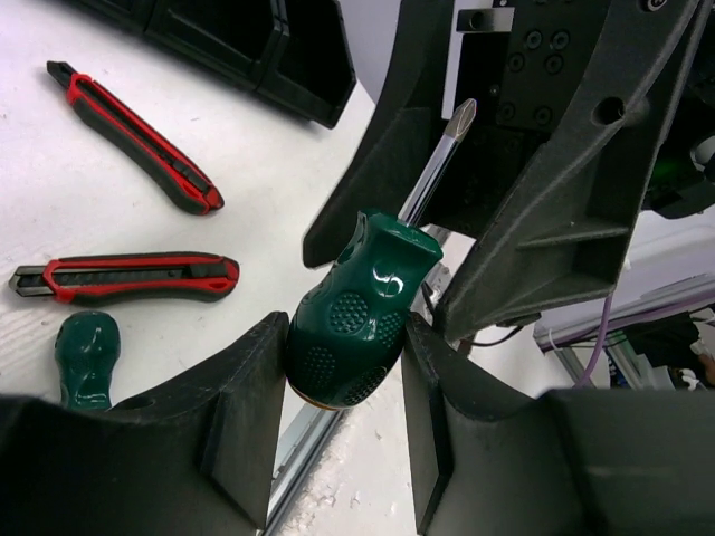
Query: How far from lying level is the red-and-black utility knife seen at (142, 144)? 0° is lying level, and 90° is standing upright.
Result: 0 deg
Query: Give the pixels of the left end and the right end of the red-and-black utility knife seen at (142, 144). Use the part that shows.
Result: (48, 61) and (216, 212)
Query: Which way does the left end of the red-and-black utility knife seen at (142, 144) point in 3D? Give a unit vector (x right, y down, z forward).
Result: (-0.66, -0.65, -0.36)
